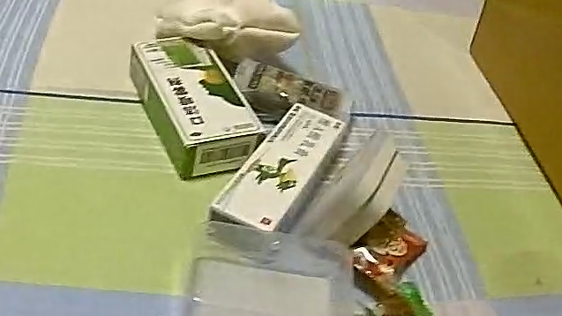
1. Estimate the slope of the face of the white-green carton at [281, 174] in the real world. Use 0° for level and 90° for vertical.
3 deg
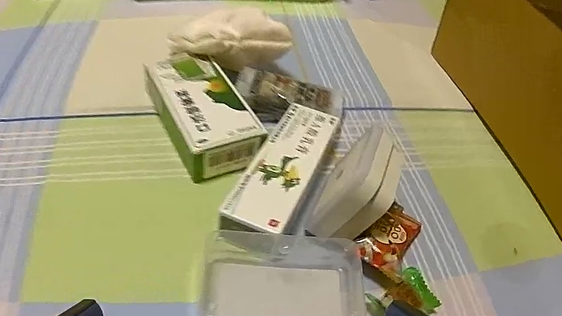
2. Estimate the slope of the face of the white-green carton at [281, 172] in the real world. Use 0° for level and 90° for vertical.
2 deg
